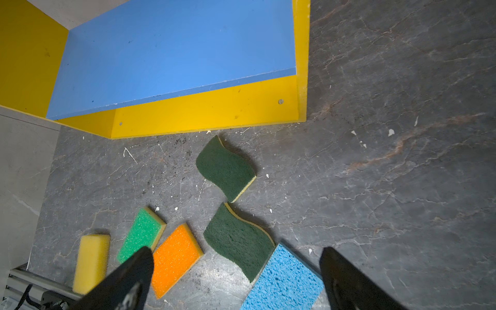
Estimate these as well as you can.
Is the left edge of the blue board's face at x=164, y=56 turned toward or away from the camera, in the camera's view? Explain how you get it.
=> Normal (right, down, forward): (-0.30, -0.21, -0.93)
Result: away
